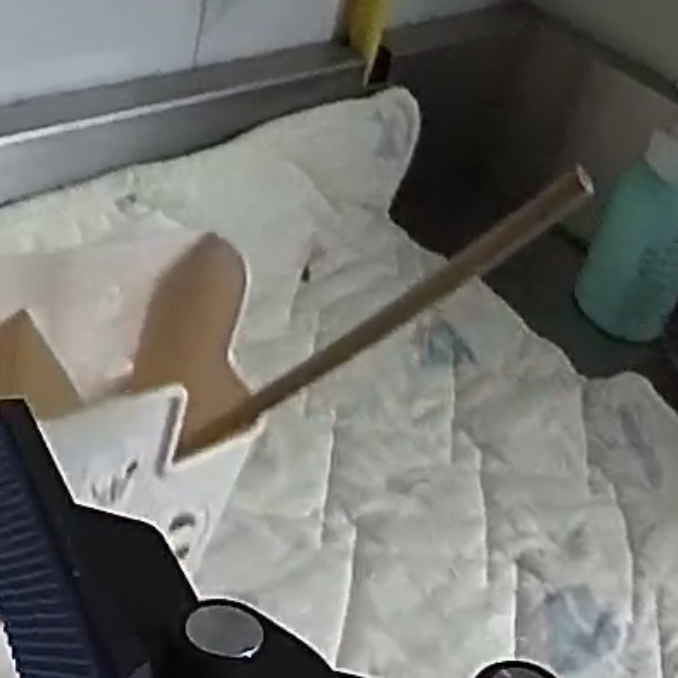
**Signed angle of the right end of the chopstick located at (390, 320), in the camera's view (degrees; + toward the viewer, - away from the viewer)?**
28

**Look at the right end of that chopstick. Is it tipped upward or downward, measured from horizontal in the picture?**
Up.

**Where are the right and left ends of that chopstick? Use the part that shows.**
(587, 175) and (180, 450)

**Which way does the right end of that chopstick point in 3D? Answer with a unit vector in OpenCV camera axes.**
[0.74, -0.46, -0.49]

